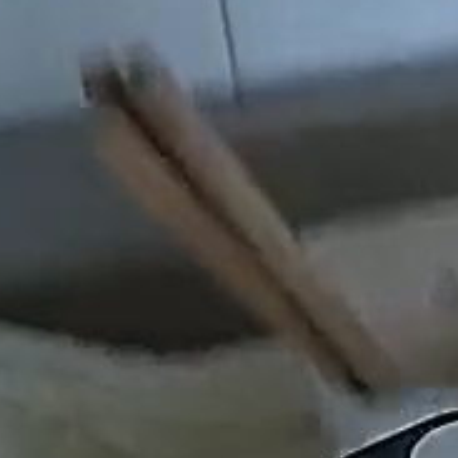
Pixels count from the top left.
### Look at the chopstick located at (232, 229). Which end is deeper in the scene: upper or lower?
the lower end

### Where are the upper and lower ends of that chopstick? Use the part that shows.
(90, 65) and (382, 386)

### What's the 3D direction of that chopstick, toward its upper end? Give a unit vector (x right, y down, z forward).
(-0.46, -0.50, -0.73)

